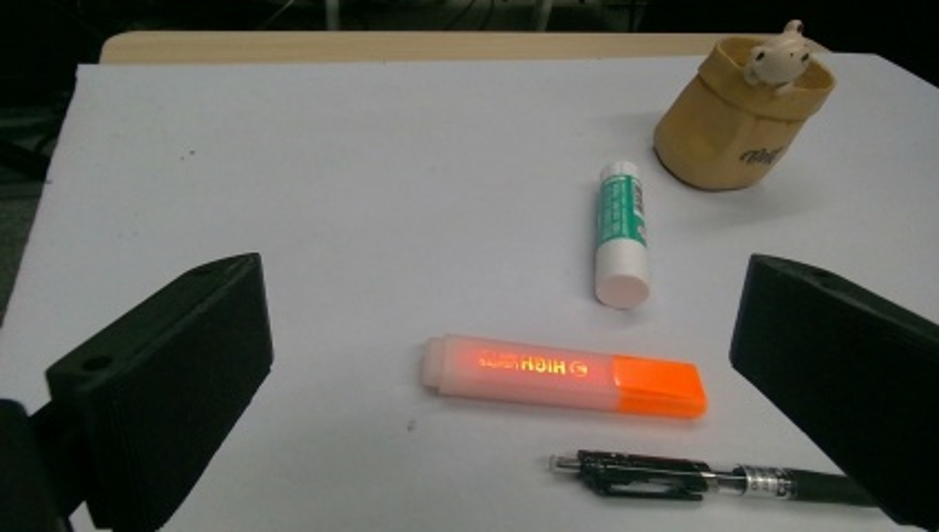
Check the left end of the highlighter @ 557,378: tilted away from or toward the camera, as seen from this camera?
Toward
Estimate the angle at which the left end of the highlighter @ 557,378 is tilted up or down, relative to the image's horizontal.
6 degrees up
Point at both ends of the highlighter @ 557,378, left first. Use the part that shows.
422,364 and 705,394
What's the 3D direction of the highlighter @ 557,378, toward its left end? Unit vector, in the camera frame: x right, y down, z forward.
[-0.99, -0.13, -0.10]
